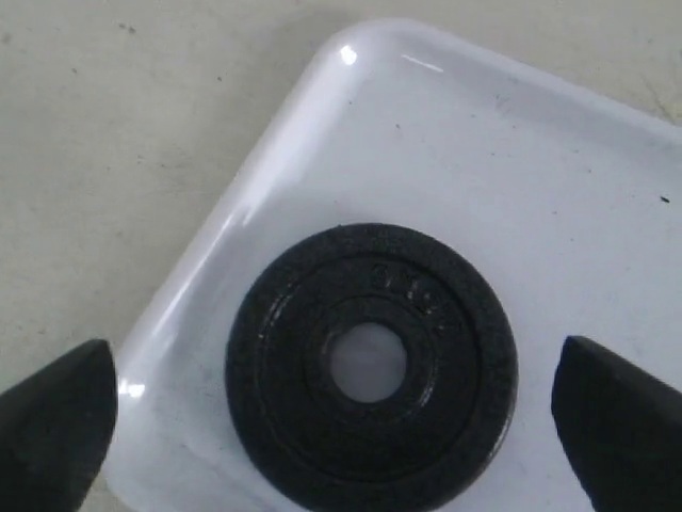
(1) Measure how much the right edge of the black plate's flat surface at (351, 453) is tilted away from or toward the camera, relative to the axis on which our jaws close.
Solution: 6° toward
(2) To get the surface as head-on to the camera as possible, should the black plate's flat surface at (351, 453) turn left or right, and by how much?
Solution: turn it 4° right
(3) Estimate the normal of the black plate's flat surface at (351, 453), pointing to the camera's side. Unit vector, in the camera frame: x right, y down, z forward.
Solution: (-0.08, -0.19, -0.98)
